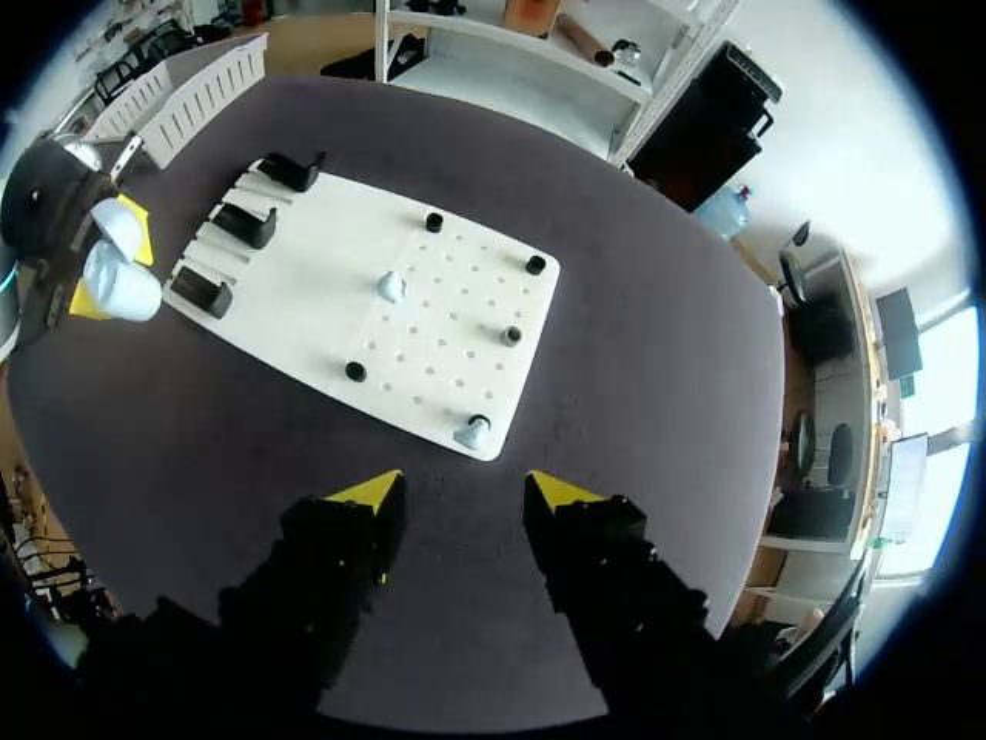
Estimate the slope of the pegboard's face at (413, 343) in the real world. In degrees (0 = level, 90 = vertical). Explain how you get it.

Normal (right, down, forward): (0.24, -0.20, -0.95)
Up: (0.24, -0.21, -0.95)
Result: 0°

